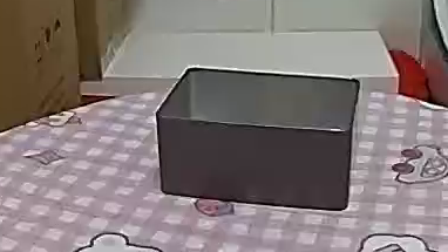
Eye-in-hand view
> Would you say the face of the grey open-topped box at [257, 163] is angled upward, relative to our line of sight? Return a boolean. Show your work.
Normal (right, down, forward): (-0.24, 0.42, -0.87)
Result: False
